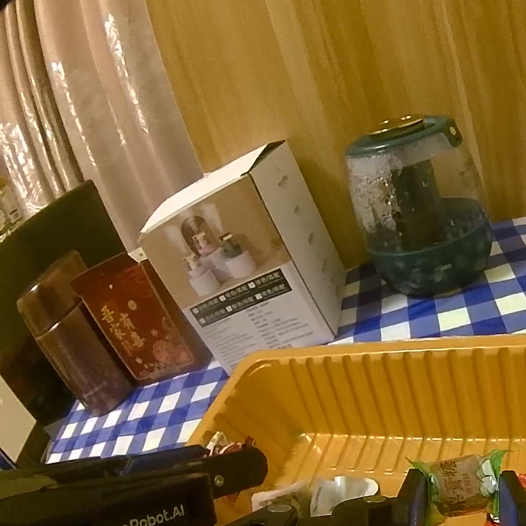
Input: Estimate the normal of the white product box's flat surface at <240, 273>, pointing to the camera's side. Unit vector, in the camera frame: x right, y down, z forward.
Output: (-0.25, 0.46, -0.85)
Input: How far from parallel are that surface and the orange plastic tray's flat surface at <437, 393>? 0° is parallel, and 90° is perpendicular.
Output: 24°.
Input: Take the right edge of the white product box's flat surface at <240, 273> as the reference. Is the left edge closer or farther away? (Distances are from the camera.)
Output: Farther away.
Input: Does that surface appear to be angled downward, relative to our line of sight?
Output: Yes.
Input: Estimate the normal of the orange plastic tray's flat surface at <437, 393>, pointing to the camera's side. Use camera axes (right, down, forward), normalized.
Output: (-0.61, 0.28, -0.74)
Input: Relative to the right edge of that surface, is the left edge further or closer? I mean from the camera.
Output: Further.
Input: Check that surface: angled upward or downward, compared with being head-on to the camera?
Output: Down.
